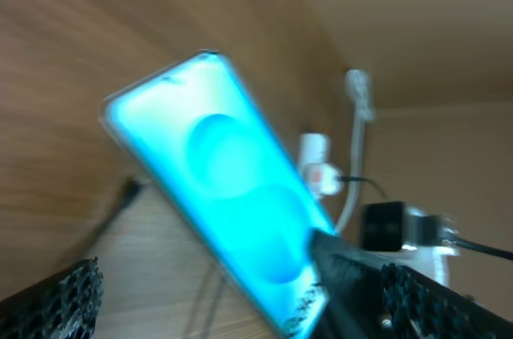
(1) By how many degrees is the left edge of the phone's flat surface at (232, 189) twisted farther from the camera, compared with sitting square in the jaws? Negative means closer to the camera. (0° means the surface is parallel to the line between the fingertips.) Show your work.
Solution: Normal (right, down, forward): [0.59, -0.12, -0.79]
Line between the fingertips: [1.00, 0.01, 0.03]
Result: -35
